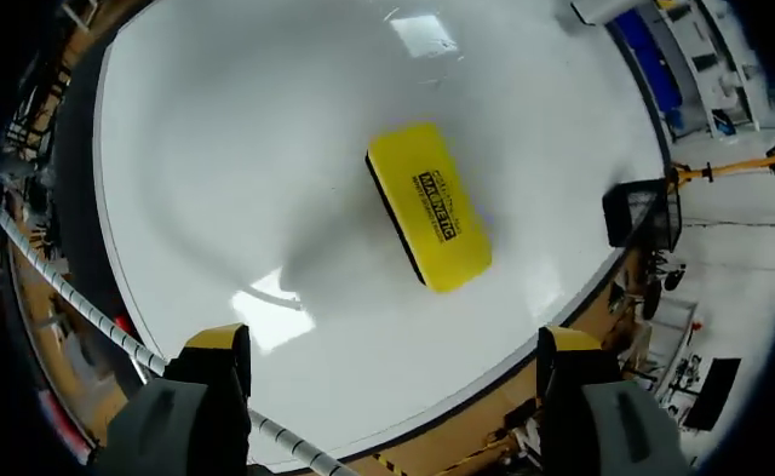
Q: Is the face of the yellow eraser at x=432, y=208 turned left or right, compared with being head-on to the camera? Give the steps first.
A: Normal (right, down, forward): (0.19, 0.04, -0.98)
Result: Right
